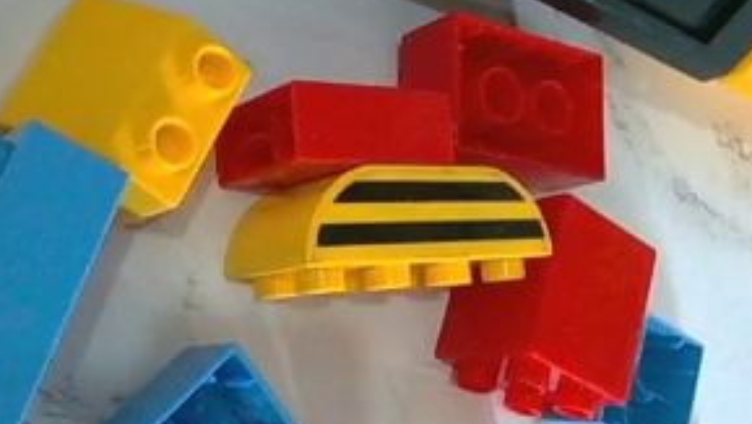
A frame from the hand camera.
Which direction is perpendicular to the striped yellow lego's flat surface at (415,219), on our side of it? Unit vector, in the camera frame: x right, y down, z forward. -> (0.59, -0.10, -0.80)
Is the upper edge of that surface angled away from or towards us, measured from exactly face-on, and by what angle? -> Away by 7°.
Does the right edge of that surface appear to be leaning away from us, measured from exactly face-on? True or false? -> True.
